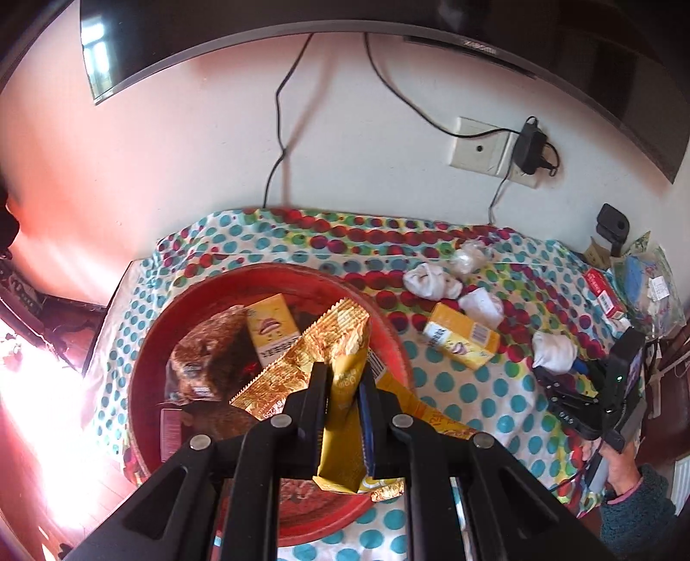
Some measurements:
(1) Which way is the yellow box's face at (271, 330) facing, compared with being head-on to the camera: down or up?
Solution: up
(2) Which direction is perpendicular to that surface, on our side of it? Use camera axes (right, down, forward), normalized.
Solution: (0.02, -0.61, -0.79)
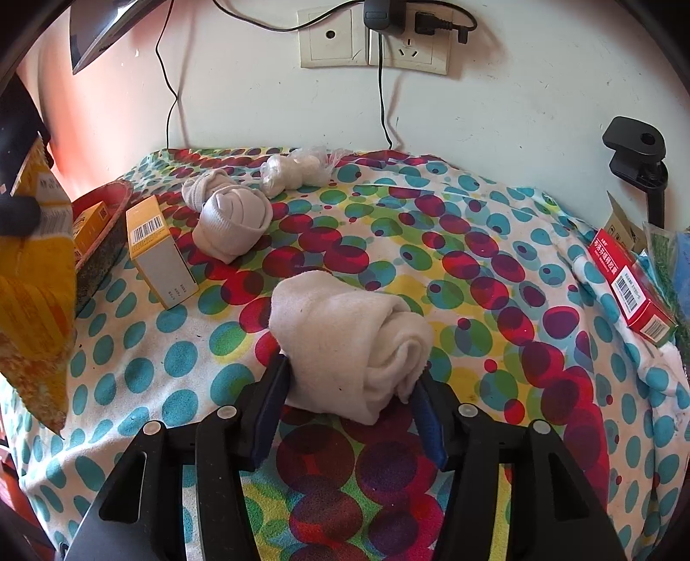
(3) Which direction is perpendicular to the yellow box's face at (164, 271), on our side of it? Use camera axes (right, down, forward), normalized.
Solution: (0.72, 0.48, -0.51)
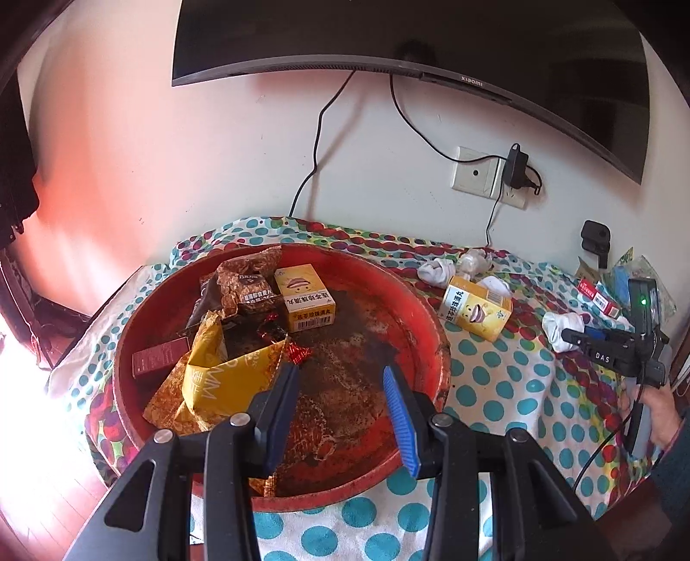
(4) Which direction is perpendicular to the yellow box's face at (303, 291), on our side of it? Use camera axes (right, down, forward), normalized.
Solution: (0.12, -0.83, -0.55)
